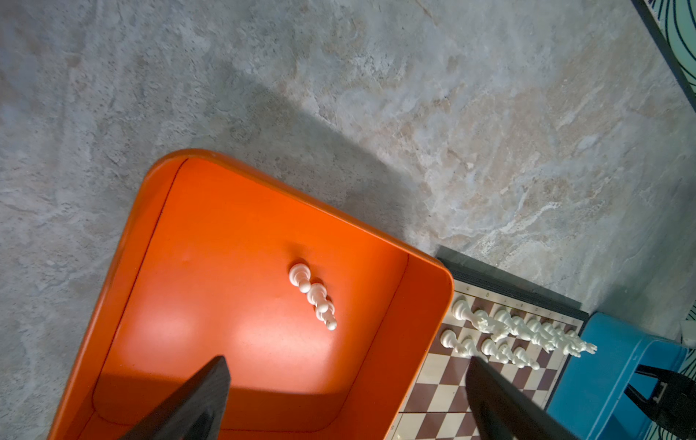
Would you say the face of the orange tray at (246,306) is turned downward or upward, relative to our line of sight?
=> down
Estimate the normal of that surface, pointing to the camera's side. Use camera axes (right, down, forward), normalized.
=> x=0.36, y=0.22, z=-0.91
